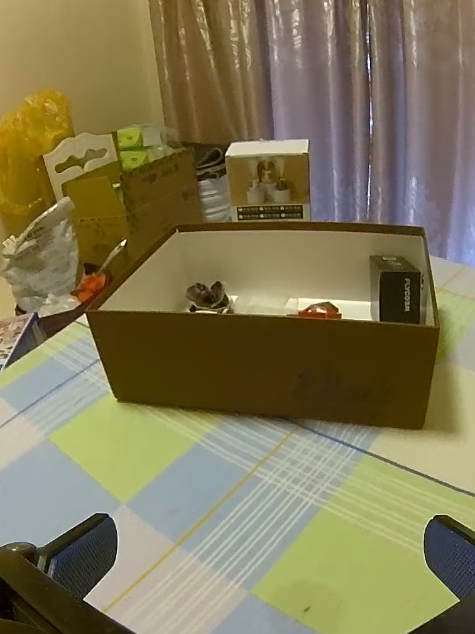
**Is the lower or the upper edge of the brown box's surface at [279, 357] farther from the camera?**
The lower edge

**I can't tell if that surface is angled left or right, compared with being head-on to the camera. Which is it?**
Left

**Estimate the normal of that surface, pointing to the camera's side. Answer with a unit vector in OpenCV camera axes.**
x=-0.28, y=0.52, z=-0.81

